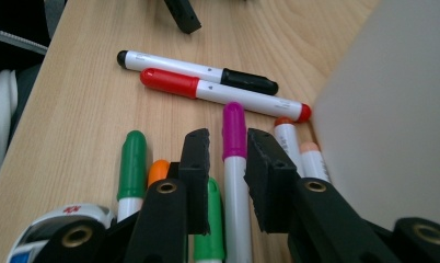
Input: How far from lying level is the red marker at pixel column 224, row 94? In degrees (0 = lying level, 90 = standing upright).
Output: 0°.
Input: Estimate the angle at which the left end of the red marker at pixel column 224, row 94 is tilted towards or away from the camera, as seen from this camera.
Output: 0°.
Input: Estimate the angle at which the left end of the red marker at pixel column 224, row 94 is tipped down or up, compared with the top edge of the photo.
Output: Up by 13°.
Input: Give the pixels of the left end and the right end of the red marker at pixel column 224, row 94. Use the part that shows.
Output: column 140, row 75 and column 310, row 114
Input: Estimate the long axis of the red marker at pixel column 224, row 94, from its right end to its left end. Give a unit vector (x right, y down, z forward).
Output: x=-0.97, y=-0.22, z=-0.02
